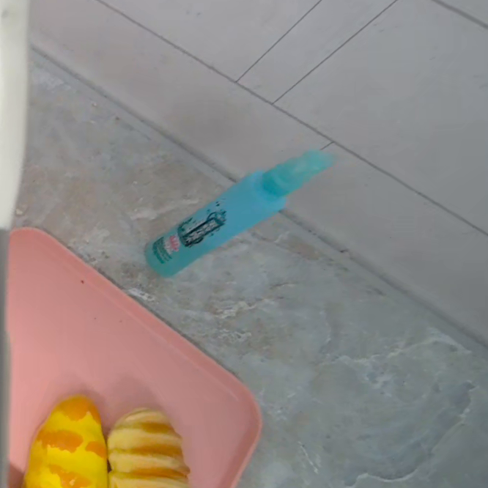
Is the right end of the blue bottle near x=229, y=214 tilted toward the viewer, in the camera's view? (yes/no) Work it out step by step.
Ends: right x=324, y=151; left x=150, y=267
Axis, left to right (right, down, forward): (0.62, -0.44, -0.65)
Result: Yes
